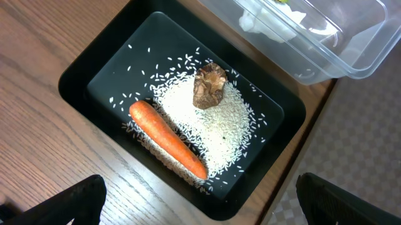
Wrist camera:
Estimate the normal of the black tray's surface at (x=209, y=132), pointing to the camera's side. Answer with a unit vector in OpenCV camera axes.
x=0.04, y=-0.09, z=-1.00
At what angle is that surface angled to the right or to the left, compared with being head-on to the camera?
5 deg right
